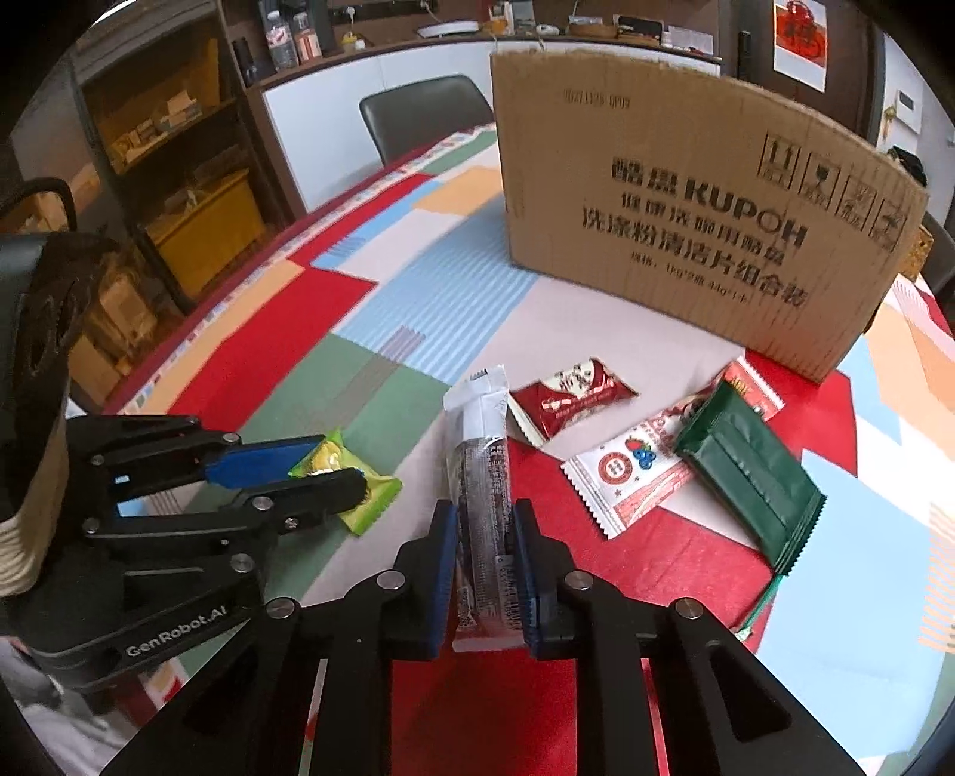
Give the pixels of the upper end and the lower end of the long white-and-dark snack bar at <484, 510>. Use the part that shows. <477, 368> and <492, 651>
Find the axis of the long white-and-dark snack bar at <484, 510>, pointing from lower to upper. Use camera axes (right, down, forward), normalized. (-0.04, -0.83, 0.56)
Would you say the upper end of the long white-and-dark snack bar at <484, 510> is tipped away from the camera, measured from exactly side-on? yes
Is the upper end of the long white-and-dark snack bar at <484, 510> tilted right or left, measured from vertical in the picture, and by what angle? left by 3°
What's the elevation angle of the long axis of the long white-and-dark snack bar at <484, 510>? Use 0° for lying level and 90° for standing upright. 3°
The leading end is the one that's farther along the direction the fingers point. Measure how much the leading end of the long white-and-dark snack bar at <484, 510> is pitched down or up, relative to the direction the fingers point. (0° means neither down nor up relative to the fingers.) up by 45°
